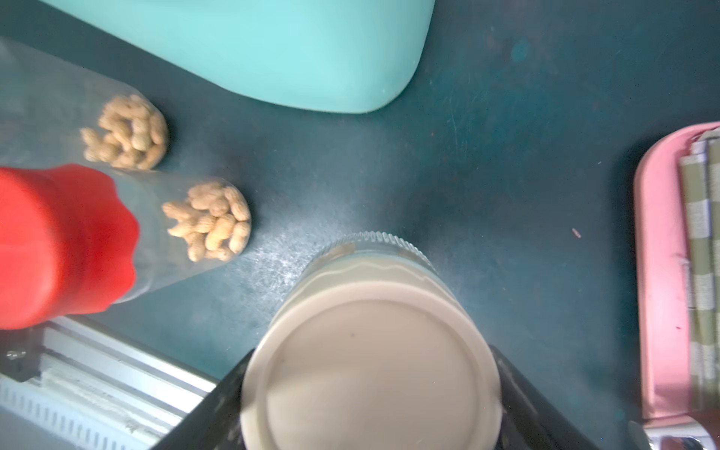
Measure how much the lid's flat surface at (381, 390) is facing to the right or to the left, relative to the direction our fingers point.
1 deg right
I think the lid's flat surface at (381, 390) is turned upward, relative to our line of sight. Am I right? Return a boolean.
False
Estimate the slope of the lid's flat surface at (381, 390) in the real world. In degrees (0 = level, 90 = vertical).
9 deg
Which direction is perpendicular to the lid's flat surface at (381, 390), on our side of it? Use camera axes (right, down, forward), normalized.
[-0.03, 0.11, -0.99]
